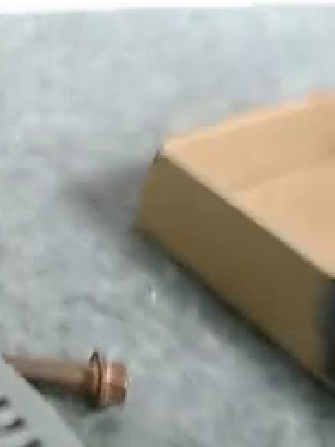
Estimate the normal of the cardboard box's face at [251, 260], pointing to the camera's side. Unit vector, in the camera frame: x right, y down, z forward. (-0.66, 0.26, -0.70)
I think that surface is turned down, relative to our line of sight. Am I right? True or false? true
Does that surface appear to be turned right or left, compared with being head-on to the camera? left
